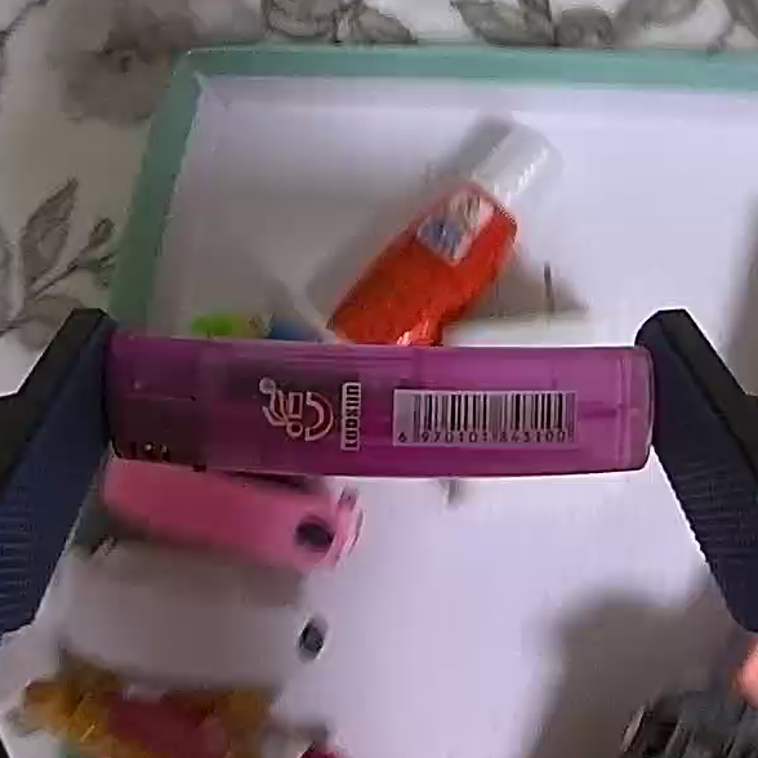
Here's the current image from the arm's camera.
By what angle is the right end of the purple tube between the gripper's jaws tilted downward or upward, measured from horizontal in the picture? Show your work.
Ends: right (652, 406); left (105, 396)
Result: 1 degree downward.
